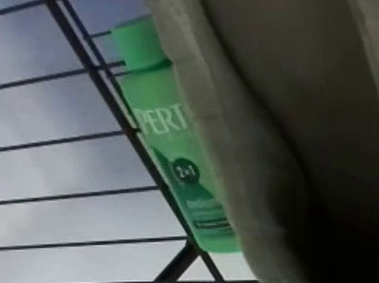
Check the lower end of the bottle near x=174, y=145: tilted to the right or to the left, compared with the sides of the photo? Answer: right
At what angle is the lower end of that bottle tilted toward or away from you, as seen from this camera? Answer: 15 degrees away
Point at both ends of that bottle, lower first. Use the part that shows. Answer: x=221, y=257 and x=124, y=22
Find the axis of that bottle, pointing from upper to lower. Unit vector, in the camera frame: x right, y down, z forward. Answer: x=0.33, y=0.91, z=0.25
